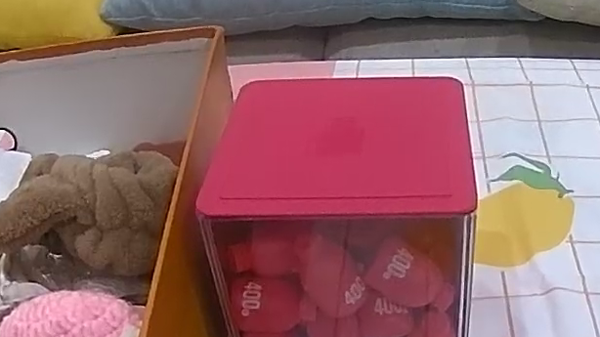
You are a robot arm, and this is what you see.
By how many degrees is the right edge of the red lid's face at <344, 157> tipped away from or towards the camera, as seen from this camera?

6° towards.

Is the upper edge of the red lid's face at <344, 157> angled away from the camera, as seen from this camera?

Yes.

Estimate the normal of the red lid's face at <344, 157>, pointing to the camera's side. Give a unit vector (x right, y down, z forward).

[-0.09, -0.82, -0.57]

